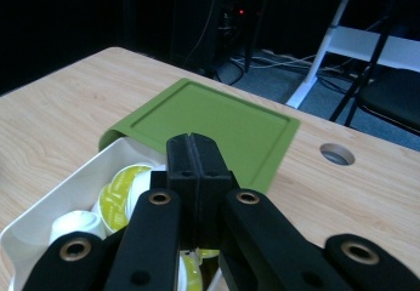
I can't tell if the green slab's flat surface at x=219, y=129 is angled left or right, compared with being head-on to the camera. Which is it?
Right.

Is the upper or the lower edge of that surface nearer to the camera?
Lower.

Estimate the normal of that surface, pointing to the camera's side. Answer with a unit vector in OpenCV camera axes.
x=0.15, y=-0.75, z=-0.65

